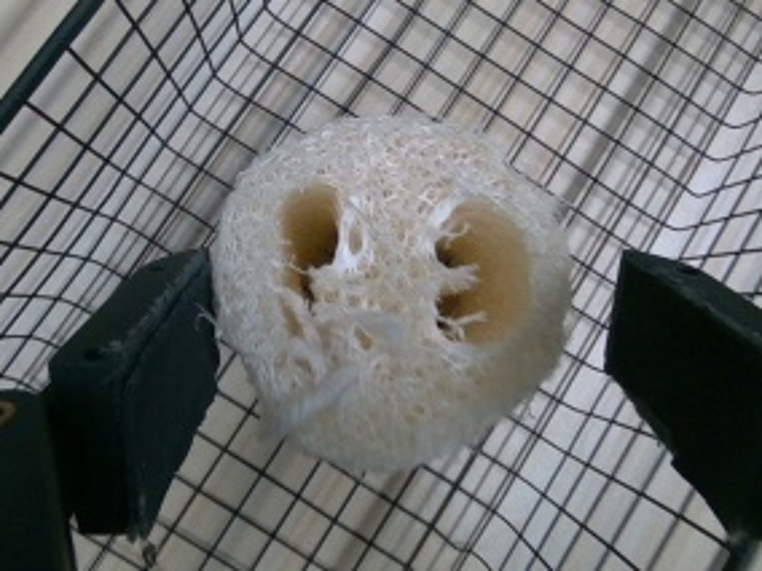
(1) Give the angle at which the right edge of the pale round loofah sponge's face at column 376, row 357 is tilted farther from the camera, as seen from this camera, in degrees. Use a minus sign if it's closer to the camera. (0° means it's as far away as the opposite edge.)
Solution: 10
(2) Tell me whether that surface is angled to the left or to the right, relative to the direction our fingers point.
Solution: Right.
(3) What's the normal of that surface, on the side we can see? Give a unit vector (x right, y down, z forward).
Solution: x=0.19, y=-0.18, z=-0.97
